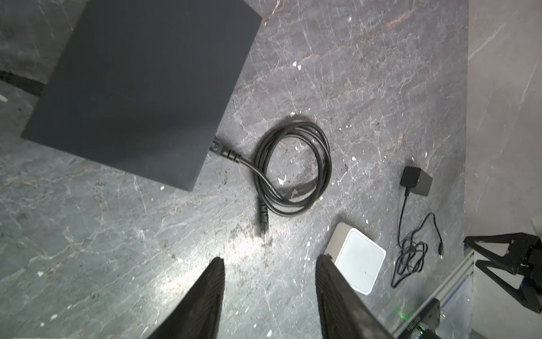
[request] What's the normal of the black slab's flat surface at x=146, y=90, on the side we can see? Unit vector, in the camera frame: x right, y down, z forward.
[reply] x=0.47, y=0.15, z=-0.87
